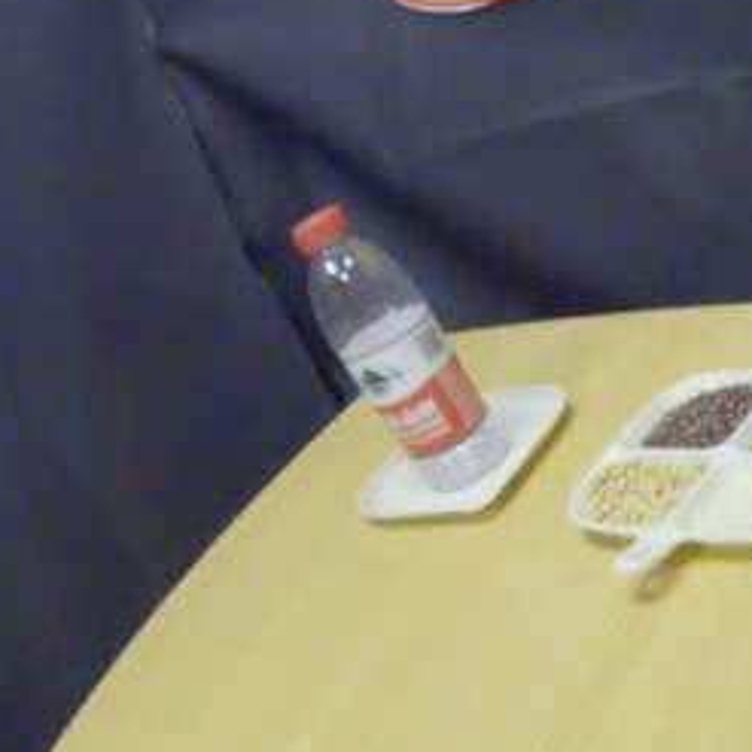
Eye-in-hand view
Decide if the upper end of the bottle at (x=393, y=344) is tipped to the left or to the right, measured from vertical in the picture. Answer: left
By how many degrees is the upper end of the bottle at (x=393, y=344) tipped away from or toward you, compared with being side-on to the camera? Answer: toward by 7°
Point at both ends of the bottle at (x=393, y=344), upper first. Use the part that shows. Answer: (x=312, y=213) and (x=483, y=475)
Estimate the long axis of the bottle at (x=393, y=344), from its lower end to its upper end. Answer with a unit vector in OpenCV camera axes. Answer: [-0.55, -0.83, -0.14]
